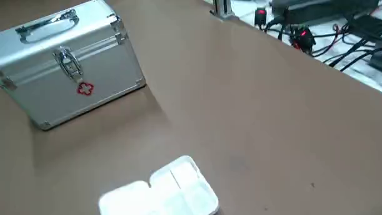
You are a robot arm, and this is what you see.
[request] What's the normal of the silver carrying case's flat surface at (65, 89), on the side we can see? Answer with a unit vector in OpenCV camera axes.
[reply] x=0.45, y=0.51, z=-0.73
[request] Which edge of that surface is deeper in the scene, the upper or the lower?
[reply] Lower.
